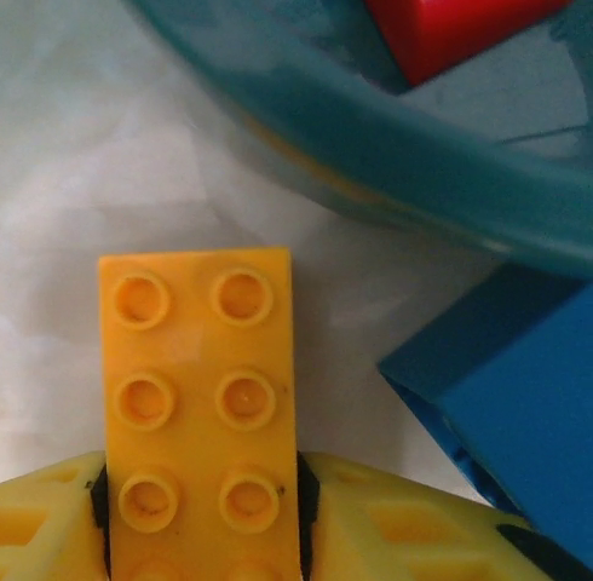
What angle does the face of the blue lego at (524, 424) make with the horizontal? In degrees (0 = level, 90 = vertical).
2°
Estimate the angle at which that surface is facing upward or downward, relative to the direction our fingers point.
26° up
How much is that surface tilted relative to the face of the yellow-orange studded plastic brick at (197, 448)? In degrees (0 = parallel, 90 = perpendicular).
4°
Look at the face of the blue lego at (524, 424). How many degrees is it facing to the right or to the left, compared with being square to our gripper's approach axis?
8° left
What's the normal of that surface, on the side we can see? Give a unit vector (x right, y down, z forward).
[0.06, -0.02, -1.00]
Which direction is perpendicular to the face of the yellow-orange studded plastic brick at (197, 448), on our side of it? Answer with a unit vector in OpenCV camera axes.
[0.12, 0.00, -0.99]
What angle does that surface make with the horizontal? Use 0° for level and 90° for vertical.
1°
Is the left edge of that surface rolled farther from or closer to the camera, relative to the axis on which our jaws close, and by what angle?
4° farther
